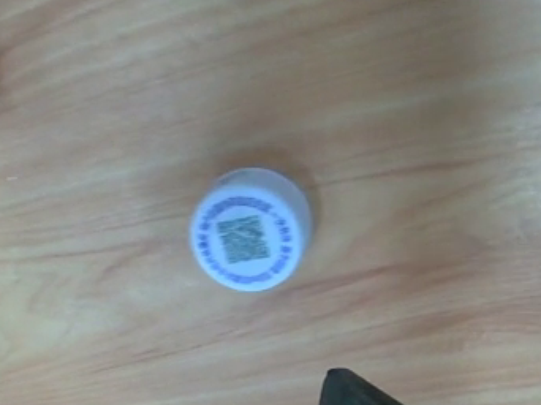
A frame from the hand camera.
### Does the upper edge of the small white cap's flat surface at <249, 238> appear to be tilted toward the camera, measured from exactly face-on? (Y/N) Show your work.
Normal (right, down, forward): [-0.18, 0.31, -0.93]
Result: Y

